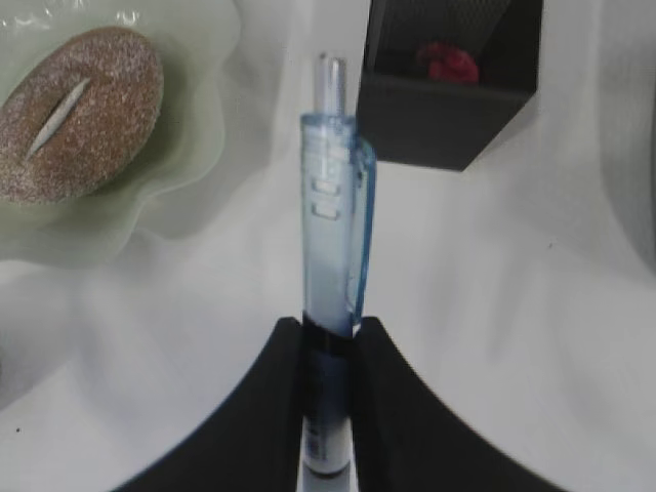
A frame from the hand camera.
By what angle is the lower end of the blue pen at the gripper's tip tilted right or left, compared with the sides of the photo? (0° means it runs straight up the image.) 0 degrees
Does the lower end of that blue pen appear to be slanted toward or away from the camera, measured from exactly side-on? away
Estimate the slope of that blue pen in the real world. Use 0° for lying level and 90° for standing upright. 22 degrees
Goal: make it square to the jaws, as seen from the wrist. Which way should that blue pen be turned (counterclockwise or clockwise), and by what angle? 0 degrees
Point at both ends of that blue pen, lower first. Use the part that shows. column 329, row 475 and column 332, row 54
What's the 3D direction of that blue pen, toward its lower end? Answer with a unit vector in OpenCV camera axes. x=-0.01, y=0.96, z=0.27
